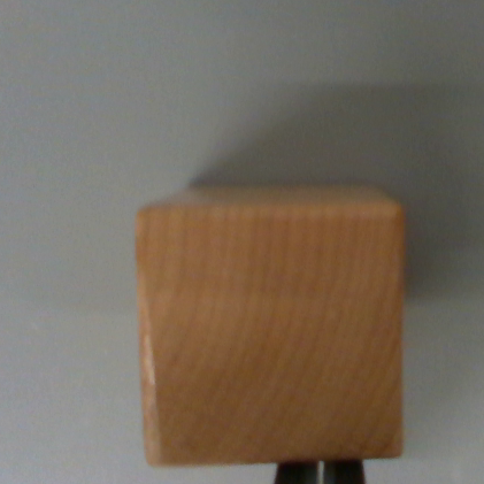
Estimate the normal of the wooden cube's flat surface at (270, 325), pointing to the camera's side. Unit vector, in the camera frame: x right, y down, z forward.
(-0.06, 0.11, -0.99)
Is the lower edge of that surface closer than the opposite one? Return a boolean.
false
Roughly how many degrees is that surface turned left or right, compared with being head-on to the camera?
left by 1 degree
